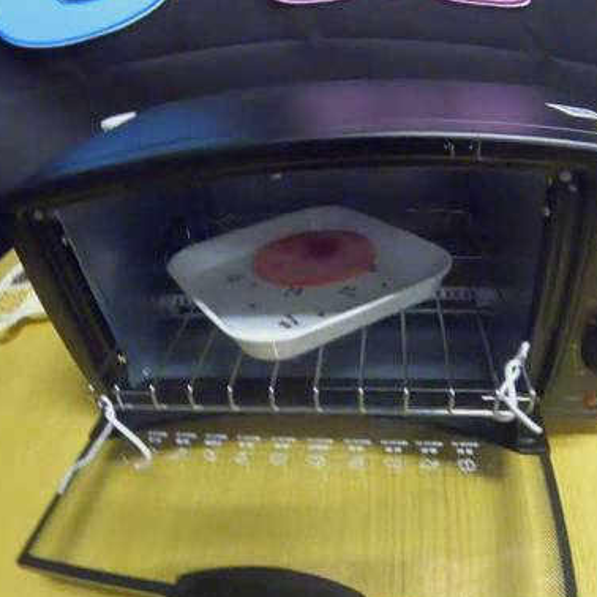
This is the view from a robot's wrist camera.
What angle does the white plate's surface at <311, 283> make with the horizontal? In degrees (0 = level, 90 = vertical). 1 deg.
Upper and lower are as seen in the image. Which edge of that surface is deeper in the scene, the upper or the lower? The upper edge.
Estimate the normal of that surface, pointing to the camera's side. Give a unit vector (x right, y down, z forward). [-0.13, -0.82, -0.55]
